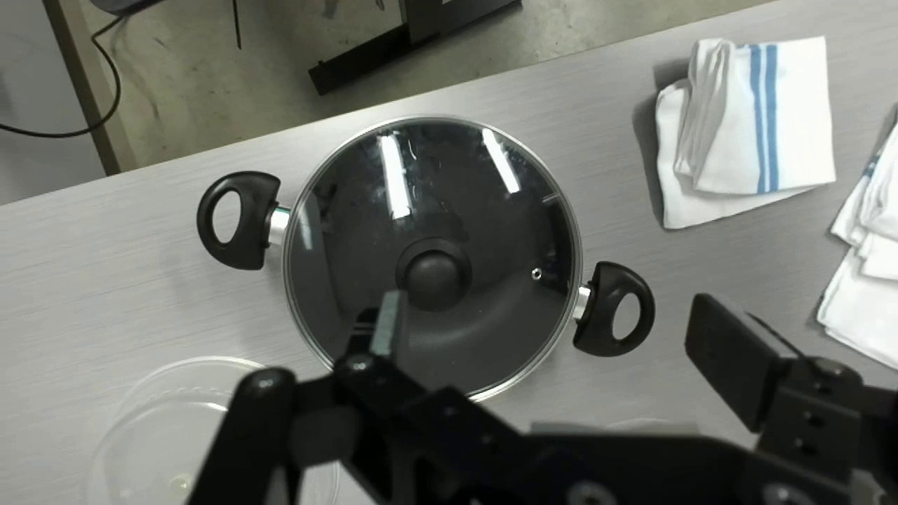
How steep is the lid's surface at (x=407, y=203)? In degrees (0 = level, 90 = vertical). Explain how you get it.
Normal (right, down, forward): [0.02, 0.16, -0.99]
Up: [0.01, 0.15, -0.99]
Result: 1°

